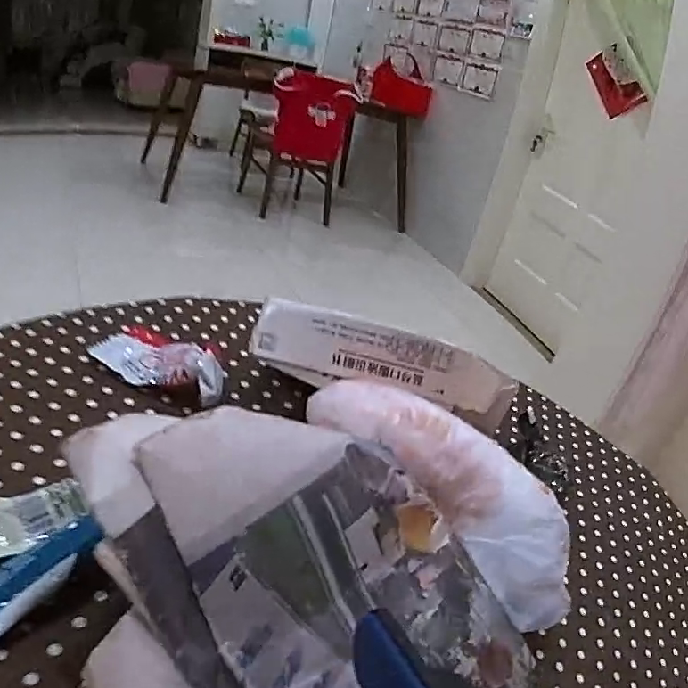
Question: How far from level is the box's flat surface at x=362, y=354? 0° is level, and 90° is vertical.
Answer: 59°

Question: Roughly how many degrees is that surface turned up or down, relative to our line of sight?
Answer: 7° up

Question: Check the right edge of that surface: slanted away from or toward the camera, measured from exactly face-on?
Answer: toward

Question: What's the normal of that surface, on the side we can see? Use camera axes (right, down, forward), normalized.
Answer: x=-0.18, y=-0.14, z=-0.97

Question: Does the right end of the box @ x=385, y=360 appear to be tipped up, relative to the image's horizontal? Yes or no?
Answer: no

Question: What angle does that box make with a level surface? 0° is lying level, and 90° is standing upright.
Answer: 12°

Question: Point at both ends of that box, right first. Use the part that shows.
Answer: x=515, y=396 and x=253, y=331

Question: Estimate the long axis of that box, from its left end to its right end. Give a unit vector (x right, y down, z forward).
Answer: x=0.96, y=0.20, z=-0.20

